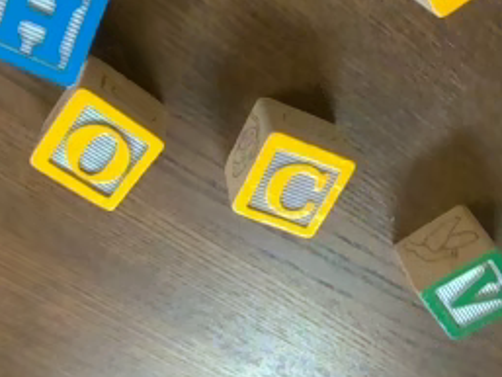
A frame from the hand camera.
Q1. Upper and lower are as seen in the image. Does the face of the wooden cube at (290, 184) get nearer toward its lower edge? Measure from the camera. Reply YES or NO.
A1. NO

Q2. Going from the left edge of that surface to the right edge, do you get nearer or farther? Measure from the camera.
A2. Farther

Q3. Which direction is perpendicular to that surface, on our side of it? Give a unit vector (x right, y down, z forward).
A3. x=0.11, y=0.49, z=-0.87

